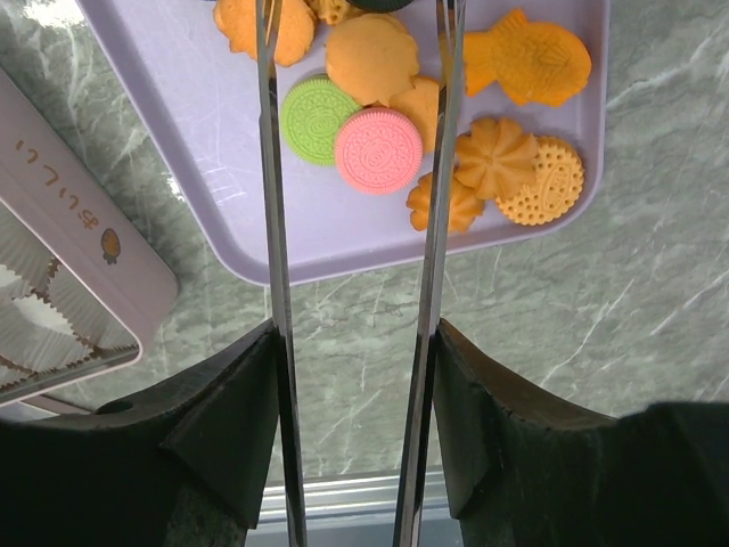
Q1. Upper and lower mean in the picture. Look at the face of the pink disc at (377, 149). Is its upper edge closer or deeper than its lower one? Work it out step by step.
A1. Normal (right, down, forward): [-0.04, 0.61, -0.79]
Result: closer

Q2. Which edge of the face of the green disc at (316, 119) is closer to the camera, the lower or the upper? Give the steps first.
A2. Normal (right, down, forward): [-0.07, 0.60, -0.80]
Result: upper

